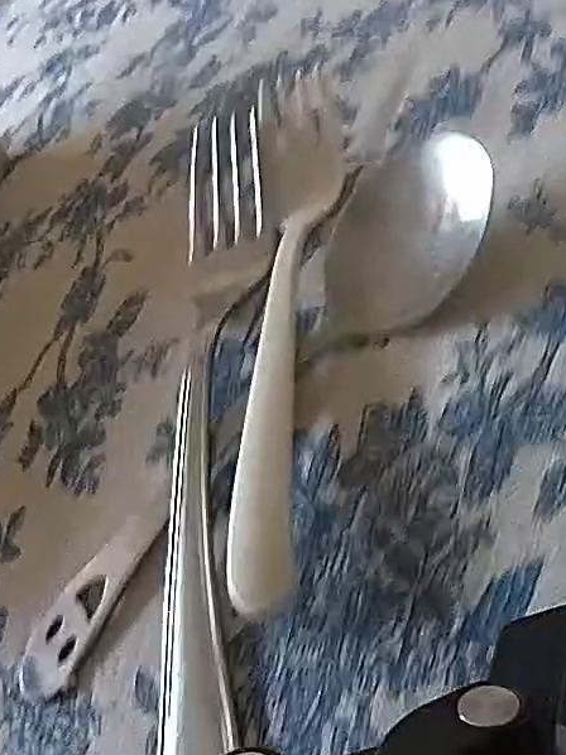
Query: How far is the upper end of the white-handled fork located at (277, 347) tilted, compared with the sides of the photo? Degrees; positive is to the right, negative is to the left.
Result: 8
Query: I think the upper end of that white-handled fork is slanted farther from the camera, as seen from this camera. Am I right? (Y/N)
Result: Y
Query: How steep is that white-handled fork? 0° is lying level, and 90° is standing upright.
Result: 4 degrees.
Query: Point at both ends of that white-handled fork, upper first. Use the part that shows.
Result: (330, 78) and (255, 619)
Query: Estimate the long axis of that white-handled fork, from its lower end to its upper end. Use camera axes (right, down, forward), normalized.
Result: [0.10, -0.78, 0.62]
